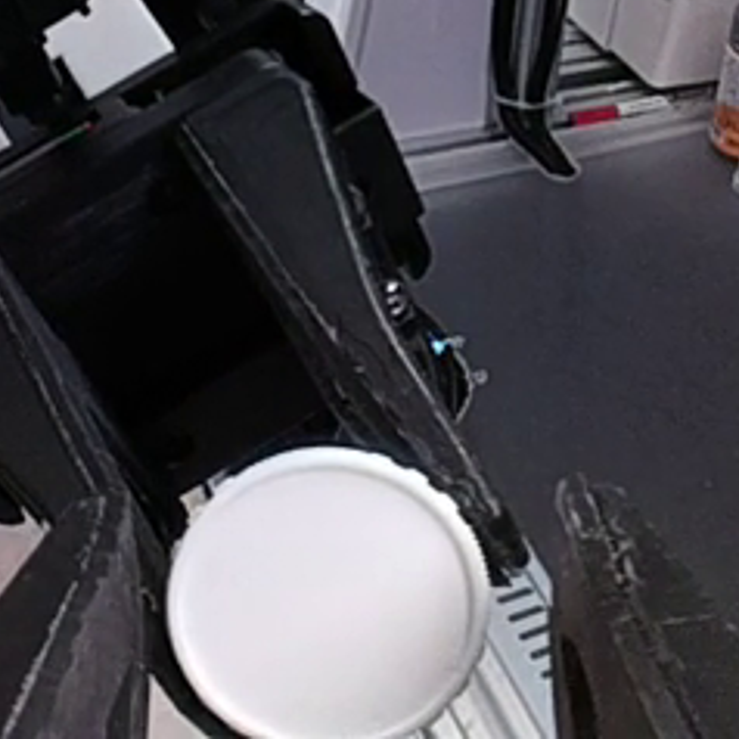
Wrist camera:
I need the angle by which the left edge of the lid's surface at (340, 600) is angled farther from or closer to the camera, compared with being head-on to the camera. 0°
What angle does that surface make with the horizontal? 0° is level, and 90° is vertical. 33°
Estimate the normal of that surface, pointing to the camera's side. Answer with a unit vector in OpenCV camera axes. (0.02, -0.21, -0.98)
